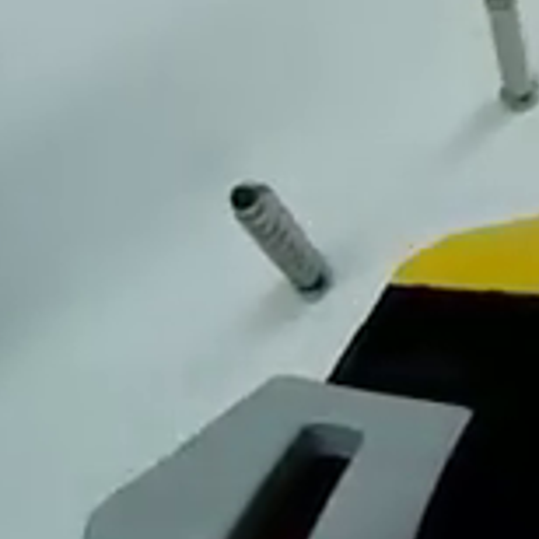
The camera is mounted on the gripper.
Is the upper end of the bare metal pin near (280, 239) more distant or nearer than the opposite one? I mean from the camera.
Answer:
Nearer
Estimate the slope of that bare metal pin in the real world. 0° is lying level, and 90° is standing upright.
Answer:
88°
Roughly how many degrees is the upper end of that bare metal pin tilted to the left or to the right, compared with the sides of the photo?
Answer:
38° left
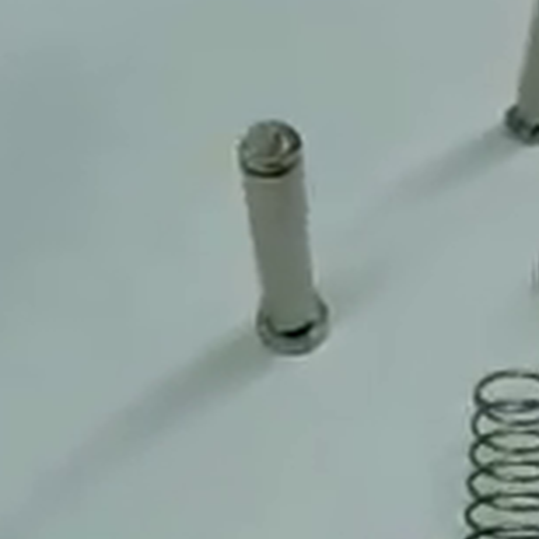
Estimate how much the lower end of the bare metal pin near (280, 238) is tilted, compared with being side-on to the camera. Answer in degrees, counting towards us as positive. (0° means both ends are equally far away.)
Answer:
-51
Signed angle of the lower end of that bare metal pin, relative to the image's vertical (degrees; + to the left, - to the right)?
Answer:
-7
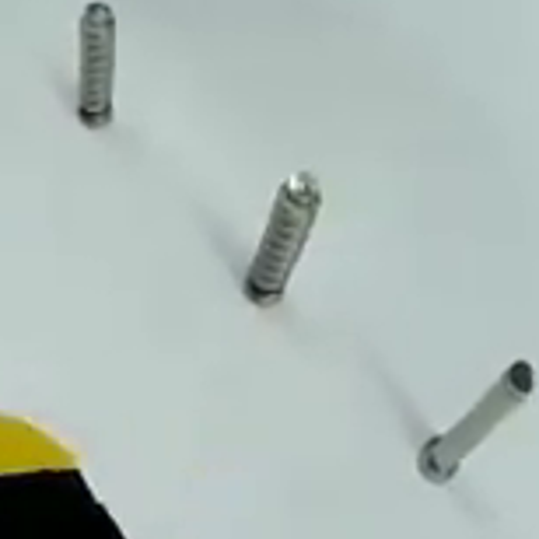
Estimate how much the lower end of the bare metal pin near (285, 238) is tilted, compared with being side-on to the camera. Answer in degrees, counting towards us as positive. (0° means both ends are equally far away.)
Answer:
-48
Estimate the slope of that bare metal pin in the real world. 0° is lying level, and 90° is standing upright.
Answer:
89°
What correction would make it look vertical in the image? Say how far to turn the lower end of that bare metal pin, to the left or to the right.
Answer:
Turn it 22° right
